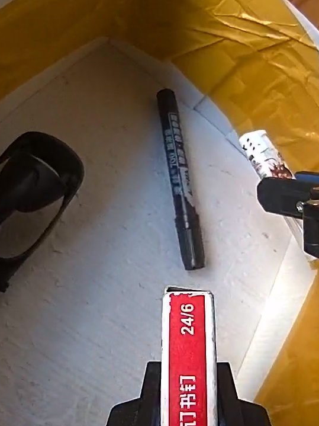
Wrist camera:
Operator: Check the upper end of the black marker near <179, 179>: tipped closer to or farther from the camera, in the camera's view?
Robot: farther
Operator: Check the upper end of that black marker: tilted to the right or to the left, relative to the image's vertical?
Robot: left
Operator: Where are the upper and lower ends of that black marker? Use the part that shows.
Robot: <164, 89> and <195, 270>
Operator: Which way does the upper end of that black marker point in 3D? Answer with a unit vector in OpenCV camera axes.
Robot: x=-0.14, y=-0.94, z=0.31
